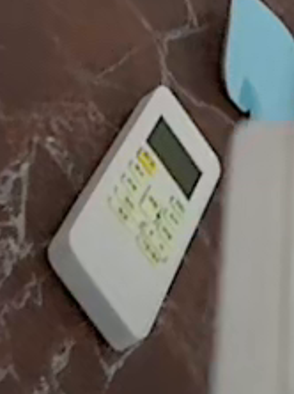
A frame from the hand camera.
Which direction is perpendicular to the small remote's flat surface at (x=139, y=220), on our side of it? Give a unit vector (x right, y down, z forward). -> (0.73, -0.41, -0.54)
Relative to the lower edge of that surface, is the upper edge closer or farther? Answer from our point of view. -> Farther.
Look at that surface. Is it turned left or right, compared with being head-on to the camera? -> Right.
